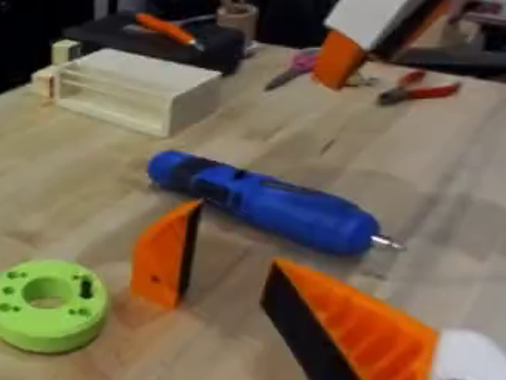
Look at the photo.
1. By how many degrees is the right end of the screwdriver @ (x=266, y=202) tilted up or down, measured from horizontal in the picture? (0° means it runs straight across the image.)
Down by 20°
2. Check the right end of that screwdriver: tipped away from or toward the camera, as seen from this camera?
Toward
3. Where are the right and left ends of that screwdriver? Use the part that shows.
(x=401, y=251) and (x=150, y=160)
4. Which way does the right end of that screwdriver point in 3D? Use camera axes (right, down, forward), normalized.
x=0.86, y=0.34, z=-0.38
